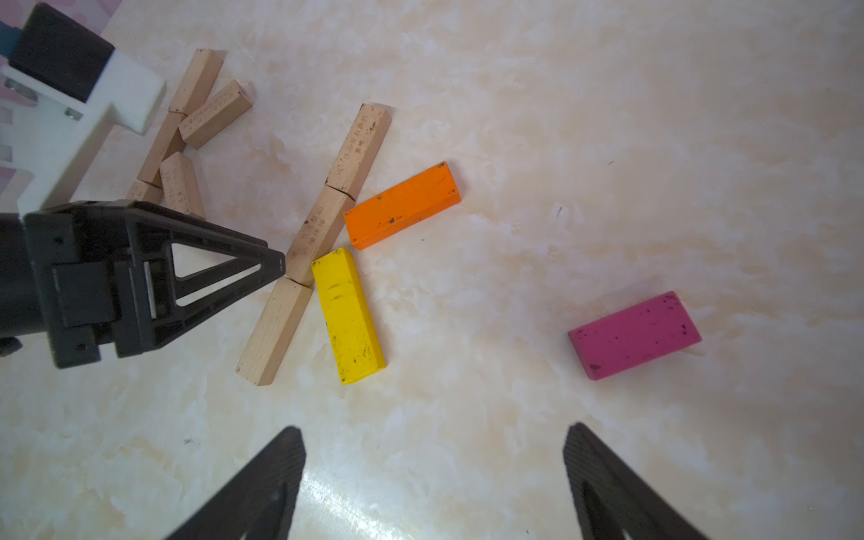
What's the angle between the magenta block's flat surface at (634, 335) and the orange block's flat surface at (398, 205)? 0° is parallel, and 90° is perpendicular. 0°.
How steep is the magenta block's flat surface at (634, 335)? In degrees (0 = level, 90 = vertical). 0°.
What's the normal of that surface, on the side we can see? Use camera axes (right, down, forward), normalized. (-0.23, -0.25, -0.94)
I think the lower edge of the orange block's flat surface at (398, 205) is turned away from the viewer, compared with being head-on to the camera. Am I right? No.
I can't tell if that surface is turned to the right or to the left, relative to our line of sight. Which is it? Left.
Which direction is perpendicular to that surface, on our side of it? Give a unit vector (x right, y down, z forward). (-0.24, -0.25, -0.94)
